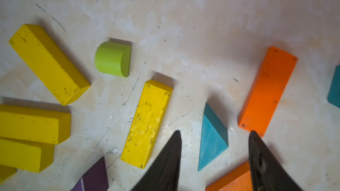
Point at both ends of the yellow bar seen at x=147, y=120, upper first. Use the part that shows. x=159, y=82 and x=132, y=167
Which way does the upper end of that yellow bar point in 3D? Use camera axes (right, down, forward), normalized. [0.29, -0.90, -0.33]
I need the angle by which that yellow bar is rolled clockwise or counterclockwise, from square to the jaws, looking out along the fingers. 21 deg clockwise.
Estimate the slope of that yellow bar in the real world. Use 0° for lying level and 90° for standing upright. 0 deg.
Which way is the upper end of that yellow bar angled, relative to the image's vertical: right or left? Right.
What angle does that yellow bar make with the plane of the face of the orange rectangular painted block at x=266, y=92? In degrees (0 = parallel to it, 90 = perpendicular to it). 1 deg.
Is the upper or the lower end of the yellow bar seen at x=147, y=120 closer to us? Upper.
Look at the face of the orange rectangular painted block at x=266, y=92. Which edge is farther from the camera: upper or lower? Lower.
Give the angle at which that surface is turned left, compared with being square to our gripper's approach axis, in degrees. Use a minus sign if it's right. 1
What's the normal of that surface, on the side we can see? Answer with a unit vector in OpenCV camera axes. [-0.27, 0.27, -0.92]
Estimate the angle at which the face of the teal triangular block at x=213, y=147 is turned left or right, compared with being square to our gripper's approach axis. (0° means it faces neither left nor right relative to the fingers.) 6 deg right.
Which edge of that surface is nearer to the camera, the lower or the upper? Upper.
